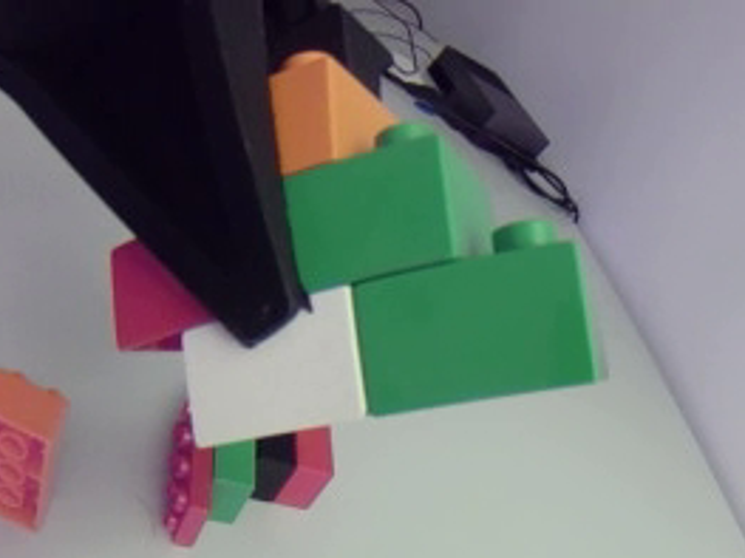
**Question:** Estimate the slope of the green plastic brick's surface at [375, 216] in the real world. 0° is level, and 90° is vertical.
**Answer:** 71 degrees

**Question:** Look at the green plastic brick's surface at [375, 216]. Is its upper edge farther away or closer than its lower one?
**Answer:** Farther away

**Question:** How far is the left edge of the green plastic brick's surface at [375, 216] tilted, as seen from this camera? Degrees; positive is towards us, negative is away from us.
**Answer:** -24

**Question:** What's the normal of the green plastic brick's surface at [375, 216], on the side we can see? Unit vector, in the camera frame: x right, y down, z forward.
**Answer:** [-0.40, -0.11, -0.91]

